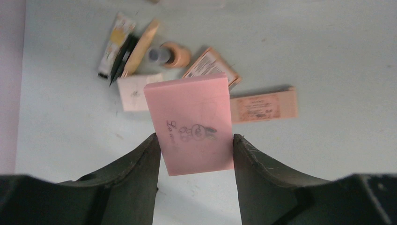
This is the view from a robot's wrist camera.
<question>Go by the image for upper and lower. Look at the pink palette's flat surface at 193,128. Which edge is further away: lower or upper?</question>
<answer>The lower edge</answer>
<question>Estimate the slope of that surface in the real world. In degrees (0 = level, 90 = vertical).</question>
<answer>20°</answer>
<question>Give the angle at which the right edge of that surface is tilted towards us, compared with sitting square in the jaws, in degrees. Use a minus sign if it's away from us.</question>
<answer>0</answer>
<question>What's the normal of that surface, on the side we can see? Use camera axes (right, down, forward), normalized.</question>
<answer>[0.00, 0.44, -0.90]</answer>
